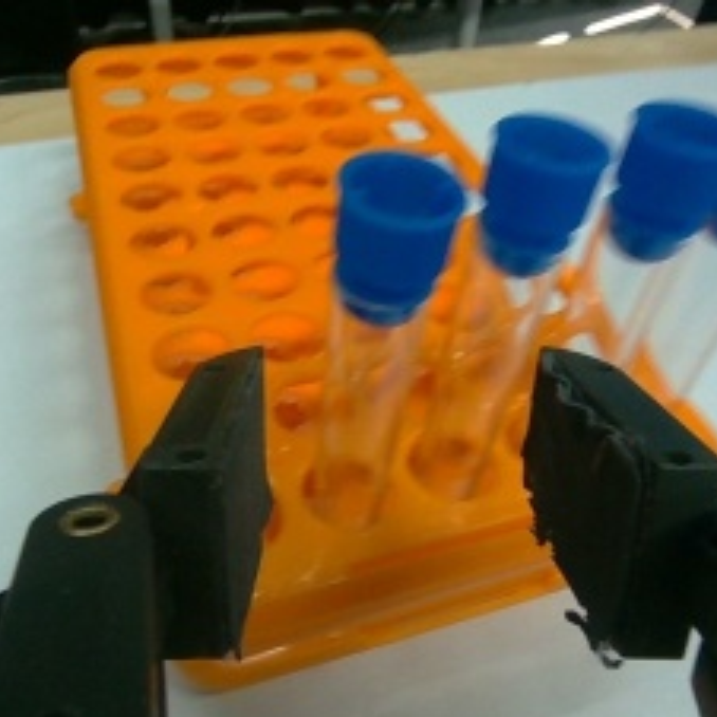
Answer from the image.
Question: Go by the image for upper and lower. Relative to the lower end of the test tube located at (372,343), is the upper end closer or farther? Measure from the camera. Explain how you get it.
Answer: Ends: upper (404,153); lower (341,527)
Axis, lower to upper (right, down, forward): [0.10, -0.67, -0.74]
Result: closer

